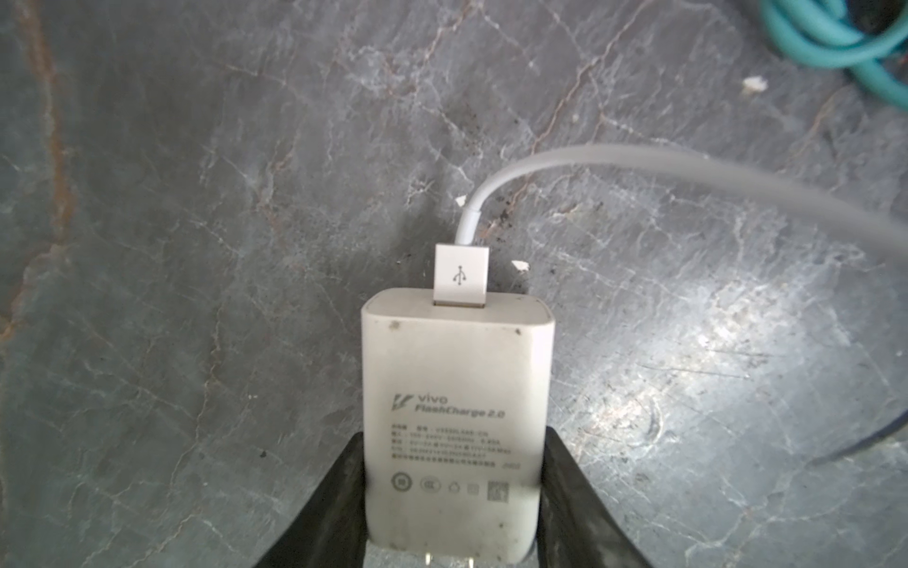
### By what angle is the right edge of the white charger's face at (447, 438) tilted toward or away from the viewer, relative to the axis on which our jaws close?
toward by 4 degrees

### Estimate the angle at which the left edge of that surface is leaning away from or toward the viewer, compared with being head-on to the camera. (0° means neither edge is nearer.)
away by 5 degrees

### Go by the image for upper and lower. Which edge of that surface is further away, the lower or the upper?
lower

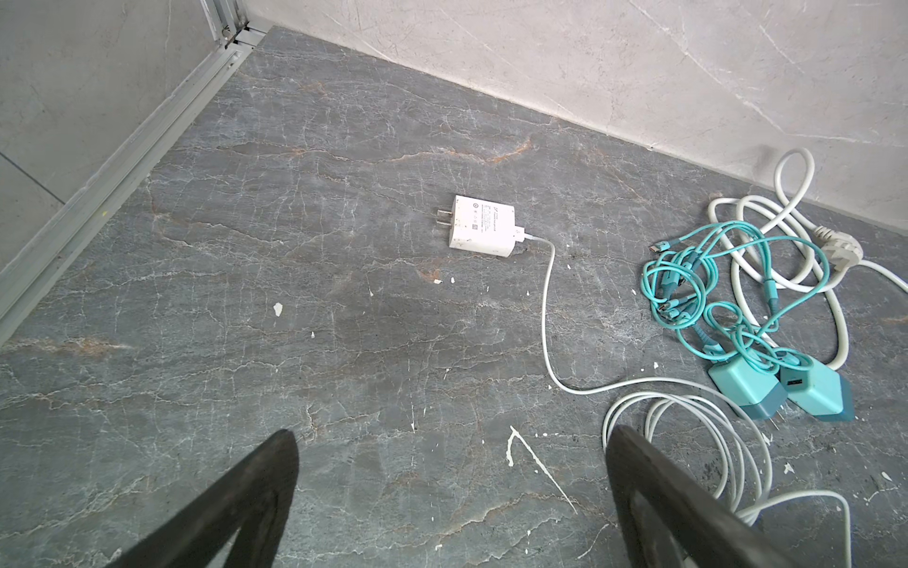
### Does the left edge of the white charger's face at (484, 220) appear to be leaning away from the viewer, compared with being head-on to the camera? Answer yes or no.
no

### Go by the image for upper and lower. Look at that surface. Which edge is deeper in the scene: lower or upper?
upper

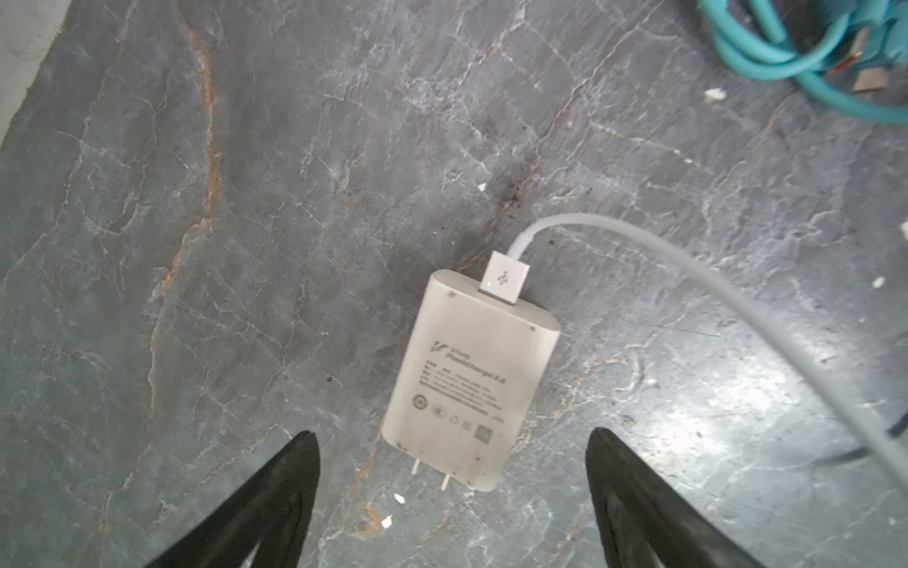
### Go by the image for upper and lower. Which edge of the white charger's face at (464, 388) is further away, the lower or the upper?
lower

